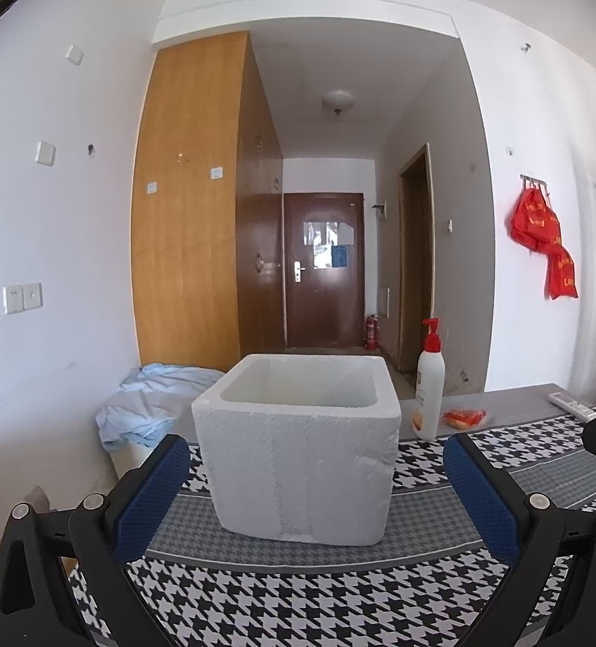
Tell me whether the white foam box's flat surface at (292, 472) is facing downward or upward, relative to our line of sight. Downward
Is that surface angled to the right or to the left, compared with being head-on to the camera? To the left
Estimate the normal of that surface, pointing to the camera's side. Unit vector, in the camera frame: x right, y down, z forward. (-0.16, 0.17, -0.97)
